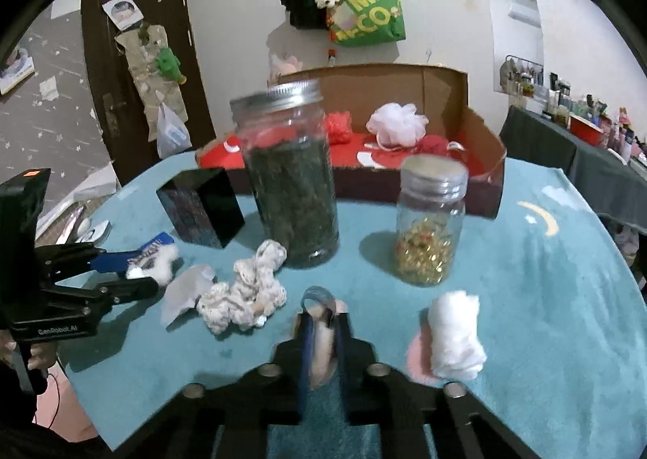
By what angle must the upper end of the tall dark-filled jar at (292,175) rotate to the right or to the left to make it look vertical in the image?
turn it 13° right
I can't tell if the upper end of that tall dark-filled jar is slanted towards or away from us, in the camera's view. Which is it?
towards
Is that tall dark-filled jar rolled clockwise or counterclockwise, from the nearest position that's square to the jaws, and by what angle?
10° CCW
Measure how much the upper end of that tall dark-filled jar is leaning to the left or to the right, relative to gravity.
1° left
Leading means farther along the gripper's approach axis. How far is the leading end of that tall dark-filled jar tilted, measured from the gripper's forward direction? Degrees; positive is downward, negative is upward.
64
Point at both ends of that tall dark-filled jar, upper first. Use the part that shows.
(272,86) and (313,265)
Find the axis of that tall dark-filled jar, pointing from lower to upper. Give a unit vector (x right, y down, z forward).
(-0.15, -0.81, -0.56)
